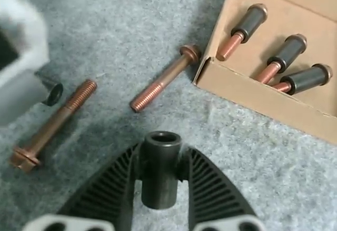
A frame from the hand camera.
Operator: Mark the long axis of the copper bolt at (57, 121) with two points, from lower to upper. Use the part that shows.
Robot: (16, 167) and (93, 81)
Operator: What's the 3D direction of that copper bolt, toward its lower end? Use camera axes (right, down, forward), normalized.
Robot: [-0.47, 0.77, -0.44]
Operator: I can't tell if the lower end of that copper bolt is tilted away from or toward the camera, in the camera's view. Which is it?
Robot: toward the camera
